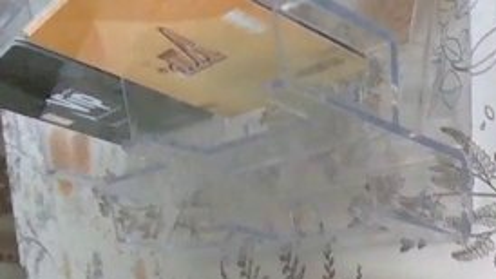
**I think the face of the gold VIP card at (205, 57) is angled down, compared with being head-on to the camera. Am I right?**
yes

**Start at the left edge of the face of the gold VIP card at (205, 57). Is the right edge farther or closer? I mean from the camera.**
closer

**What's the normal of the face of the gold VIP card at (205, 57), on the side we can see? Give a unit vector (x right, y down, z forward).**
x=-0.19, y=0.95, z=-0.26

